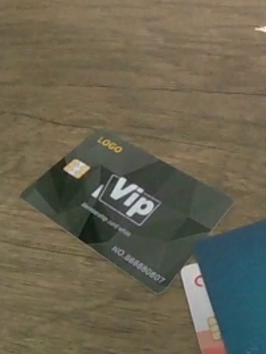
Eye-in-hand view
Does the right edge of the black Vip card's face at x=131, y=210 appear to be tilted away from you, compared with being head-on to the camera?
no
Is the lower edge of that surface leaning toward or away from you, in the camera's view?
toward
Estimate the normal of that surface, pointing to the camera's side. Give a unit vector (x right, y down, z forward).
x=-0.14, y=-0.64, z=-0.75
